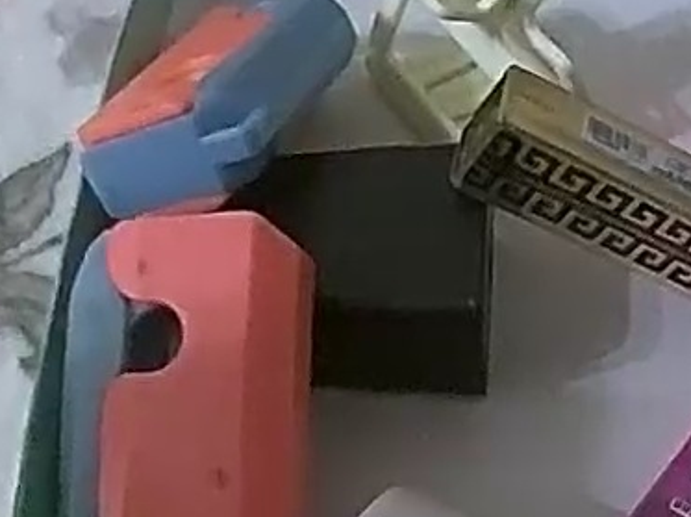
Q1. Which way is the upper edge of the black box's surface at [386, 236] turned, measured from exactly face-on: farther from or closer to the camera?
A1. Farther from the camera.

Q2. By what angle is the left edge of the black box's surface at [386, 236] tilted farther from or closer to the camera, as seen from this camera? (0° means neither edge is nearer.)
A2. 11 degrees farther from the camera.

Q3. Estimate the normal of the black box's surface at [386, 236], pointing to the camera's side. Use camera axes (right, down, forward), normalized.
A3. x=-0.18, y=-0.61, z=-0.77

